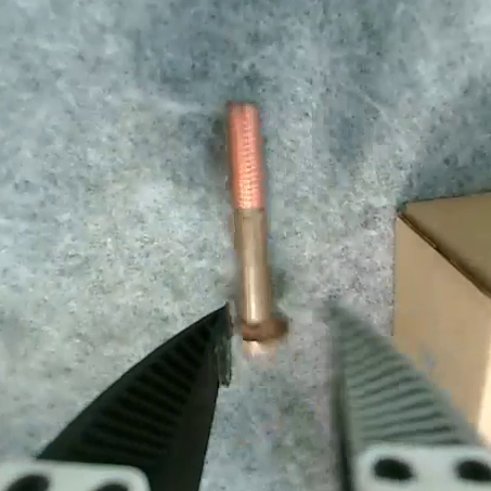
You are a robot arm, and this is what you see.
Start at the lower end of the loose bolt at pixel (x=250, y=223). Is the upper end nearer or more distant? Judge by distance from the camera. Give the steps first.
Ends: upper (x=240, y=101); lower (x=261, y=342)
Axis, lower to upper (right, down, forward): x=-0.09, y=-0.90, z=-0.42
Result: nearer
